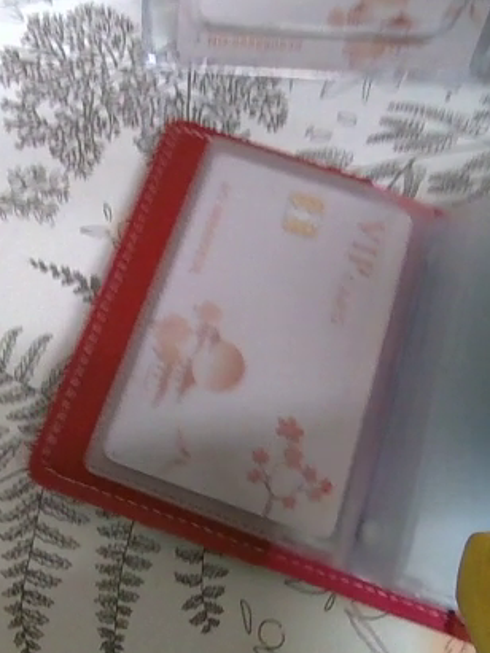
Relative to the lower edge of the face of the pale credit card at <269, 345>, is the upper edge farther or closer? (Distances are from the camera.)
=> farther
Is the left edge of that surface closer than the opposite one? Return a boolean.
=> true
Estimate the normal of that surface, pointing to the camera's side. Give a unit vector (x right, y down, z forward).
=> x=0.16, y=-0.33, z=-0.93
